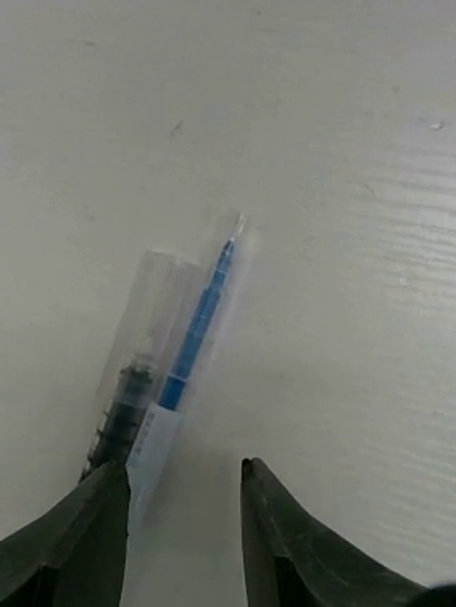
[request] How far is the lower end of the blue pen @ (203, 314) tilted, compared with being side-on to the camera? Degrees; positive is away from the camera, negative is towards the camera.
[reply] 4
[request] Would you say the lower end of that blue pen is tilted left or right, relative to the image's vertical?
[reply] left
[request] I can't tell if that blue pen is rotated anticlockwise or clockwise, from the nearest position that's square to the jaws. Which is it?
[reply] clockwise
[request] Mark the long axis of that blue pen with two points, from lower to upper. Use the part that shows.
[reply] (166, 408) and (242, 217)
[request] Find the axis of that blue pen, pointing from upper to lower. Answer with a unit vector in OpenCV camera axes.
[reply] [-0.37, 0.93, 0.04]
